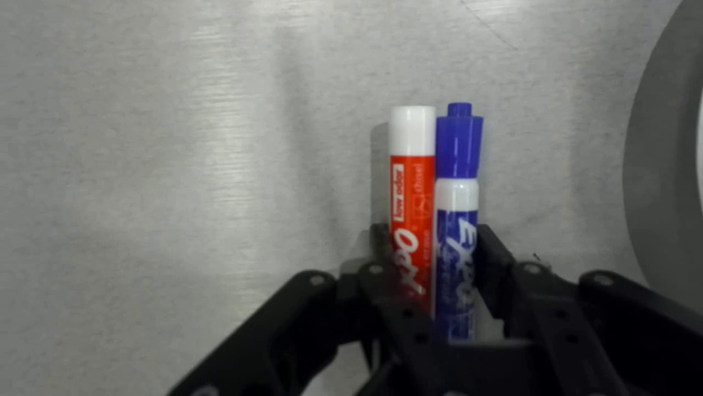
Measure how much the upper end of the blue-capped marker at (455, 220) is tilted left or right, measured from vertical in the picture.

2° right

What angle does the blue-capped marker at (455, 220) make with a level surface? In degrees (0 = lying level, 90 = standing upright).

4°

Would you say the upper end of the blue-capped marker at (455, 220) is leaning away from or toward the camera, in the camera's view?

toward

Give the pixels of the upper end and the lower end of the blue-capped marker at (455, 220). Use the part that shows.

(458, 102) and (451, 341)

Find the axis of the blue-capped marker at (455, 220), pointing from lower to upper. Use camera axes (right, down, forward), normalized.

x=0.01, y=-1.00, z=-0.09

